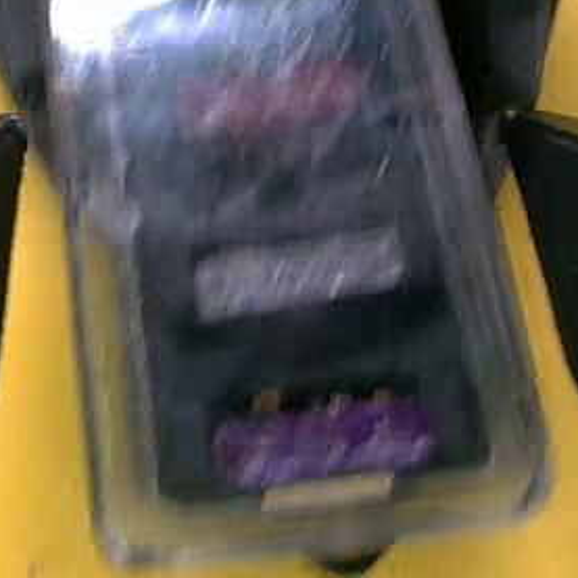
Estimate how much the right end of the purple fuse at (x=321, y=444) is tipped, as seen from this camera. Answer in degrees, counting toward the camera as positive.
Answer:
1
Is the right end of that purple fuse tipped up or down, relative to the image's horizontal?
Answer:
up
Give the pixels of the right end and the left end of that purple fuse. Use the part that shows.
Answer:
(x=431, y=428) and (x=213, y=459)
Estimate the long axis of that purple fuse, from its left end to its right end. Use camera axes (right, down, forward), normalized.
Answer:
[0.99, -0.17, -0.02]
